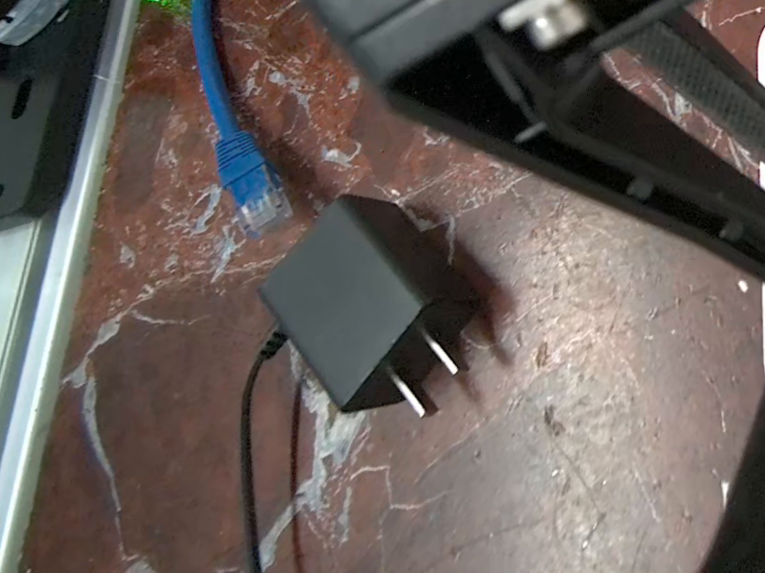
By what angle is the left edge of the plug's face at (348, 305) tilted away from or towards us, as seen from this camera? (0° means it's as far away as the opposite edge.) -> away by 42°
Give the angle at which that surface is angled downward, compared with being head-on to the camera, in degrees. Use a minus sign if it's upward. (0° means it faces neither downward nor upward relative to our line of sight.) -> -5
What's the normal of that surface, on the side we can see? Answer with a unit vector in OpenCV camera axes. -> x=-0.65, y=-0.08, z=-0.76
